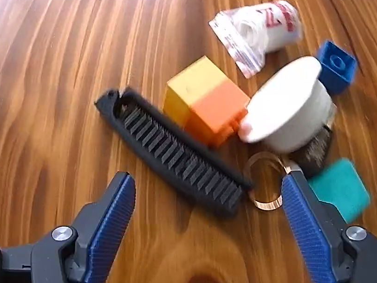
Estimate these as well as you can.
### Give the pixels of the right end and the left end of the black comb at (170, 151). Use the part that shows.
(240, 207) and (103, 92)

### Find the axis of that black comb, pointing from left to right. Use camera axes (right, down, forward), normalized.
(0.77, 0.62, -0.14)

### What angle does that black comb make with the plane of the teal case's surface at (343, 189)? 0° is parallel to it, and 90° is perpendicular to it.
1 deg

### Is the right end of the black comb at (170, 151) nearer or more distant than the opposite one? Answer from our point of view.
nearer

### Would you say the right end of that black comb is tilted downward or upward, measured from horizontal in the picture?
down

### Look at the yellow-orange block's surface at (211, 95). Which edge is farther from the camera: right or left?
right

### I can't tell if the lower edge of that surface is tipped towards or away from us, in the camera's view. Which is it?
towards

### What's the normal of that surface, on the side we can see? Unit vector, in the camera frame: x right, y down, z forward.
(0.17, -0.31, -0.94)

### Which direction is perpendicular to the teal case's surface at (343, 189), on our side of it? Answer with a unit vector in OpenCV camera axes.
(0.15, -0.36, -0.92)

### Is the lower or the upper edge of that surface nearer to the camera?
lower

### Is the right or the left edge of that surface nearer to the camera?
left

